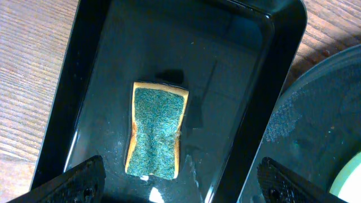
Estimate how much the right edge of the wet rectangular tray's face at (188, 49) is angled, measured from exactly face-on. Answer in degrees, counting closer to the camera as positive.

-6

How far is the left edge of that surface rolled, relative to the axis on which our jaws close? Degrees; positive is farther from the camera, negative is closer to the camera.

-4

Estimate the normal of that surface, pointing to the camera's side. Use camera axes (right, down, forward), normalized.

(0.07, 0.13, -0.99)

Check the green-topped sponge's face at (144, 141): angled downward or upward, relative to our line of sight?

downward

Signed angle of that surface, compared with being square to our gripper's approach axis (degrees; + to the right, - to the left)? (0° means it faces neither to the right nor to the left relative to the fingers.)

5

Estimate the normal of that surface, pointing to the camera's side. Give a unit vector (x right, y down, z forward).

(0.08, 0.18, -0.98)

